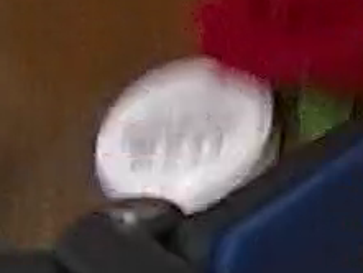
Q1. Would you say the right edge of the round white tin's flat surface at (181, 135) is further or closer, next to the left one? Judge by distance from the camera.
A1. Closer

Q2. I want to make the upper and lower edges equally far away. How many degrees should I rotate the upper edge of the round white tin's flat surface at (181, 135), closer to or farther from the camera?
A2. Turn it closer to the camera by 47°

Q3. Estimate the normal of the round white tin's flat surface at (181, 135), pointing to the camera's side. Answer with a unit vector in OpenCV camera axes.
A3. (-0.34, -0.69, -0.64)

